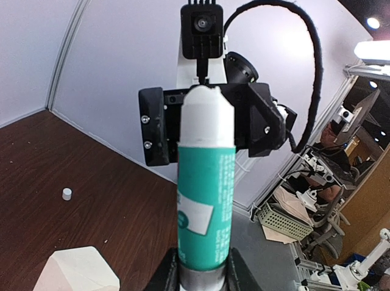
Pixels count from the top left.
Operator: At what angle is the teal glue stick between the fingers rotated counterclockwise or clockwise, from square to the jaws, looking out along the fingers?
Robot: CW by 3 degrees.
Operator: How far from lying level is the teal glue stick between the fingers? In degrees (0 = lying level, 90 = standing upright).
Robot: 57 degrees.
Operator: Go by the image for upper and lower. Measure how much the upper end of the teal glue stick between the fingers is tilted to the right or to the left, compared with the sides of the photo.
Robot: Right by 3 degrees.
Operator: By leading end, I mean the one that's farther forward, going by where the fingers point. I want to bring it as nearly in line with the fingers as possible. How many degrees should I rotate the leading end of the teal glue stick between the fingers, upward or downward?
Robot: Turn it down by 70 degrees.
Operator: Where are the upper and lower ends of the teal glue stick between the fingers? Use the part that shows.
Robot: 211,86 and 201,271
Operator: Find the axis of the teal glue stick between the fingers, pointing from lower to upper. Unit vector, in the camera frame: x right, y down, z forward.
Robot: x=0.04, y=-1.00, z=-0.05
